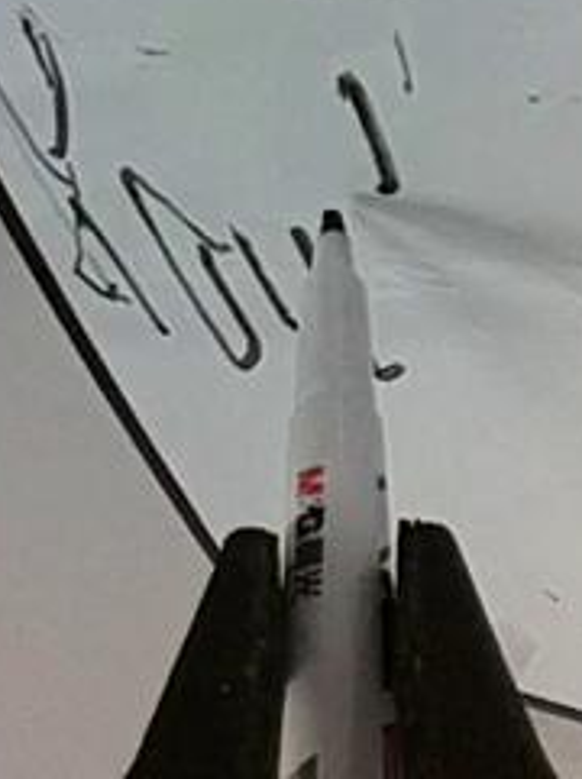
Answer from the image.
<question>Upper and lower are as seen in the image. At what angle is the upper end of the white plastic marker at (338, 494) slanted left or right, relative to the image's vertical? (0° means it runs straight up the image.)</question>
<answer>0°</answer>
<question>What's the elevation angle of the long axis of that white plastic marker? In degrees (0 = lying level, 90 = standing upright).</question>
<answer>24°</answer>
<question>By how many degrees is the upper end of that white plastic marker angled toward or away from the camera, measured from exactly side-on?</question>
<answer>46° away</answer>
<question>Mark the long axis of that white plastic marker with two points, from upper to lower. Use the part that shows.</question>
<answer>(336, 211) and (339, 778)</answer>
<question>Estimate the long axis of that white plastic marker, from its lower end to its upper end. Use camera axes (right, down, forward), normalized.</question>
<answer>x=0.03, y=-0.67, z=0.74</answer>
